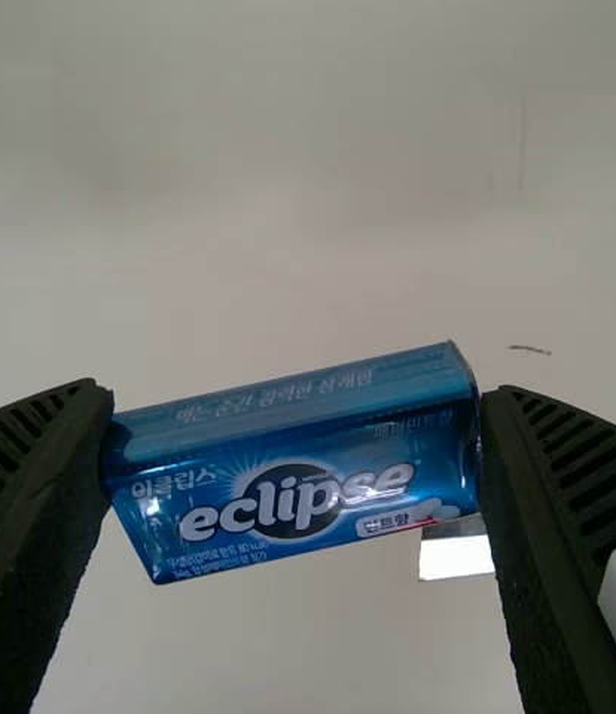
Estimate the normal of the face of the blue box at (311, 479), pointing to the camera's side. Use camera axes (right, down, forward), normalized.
[0.07, 0.36, -0.93]
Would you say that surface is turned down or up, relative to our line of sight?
down
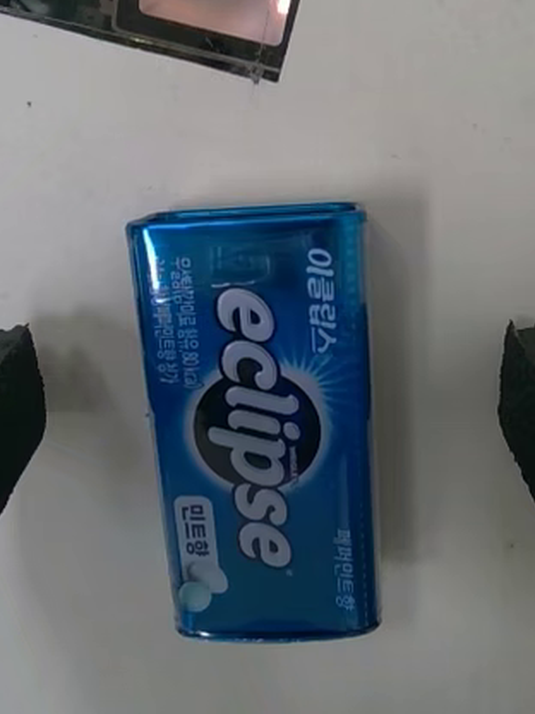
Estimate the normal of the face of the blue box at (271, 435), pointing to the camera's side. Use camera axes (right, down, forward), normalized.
[-0.14, 0.31, -0.94]
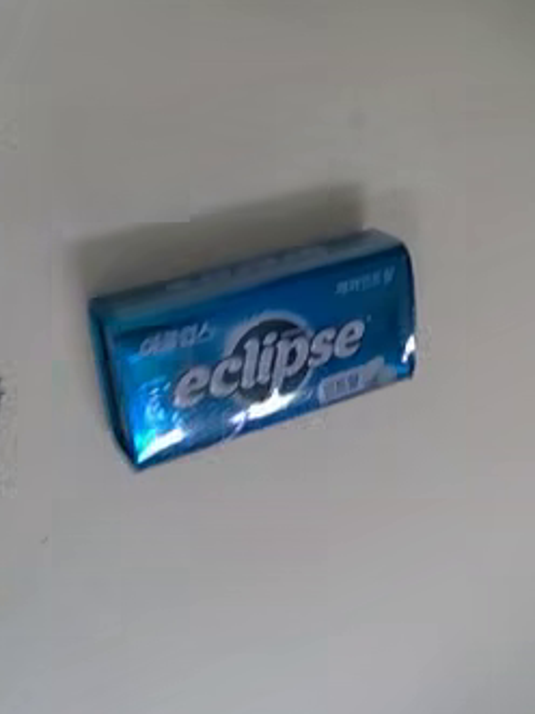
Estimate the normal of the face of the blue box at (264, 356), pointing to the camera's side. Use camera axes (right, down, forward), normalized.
[0.43, 0.39, -0.82]
